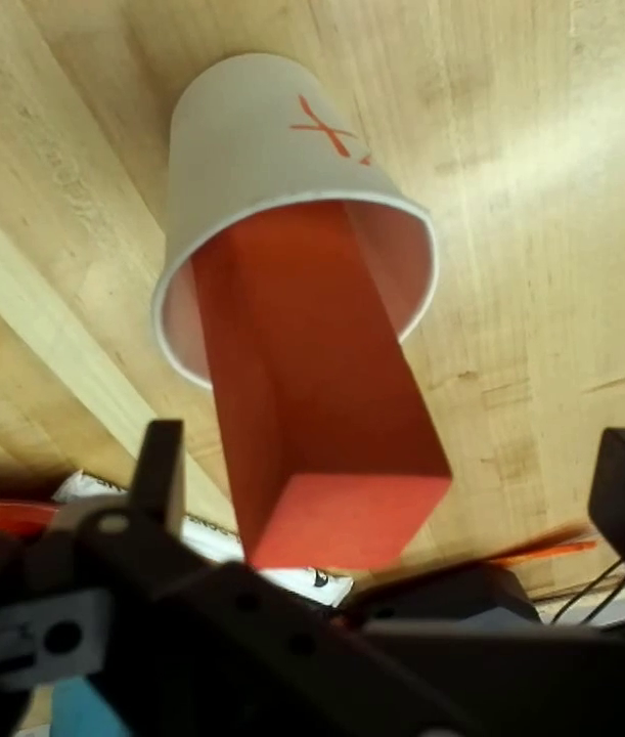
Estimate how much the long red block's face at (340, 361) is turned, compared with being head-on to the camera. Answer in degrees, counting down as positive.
-43
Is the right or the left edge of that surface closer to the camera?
left
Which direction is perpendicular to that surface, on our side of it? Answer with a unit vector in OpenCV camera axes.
(0.28, -0.65, -0.71)
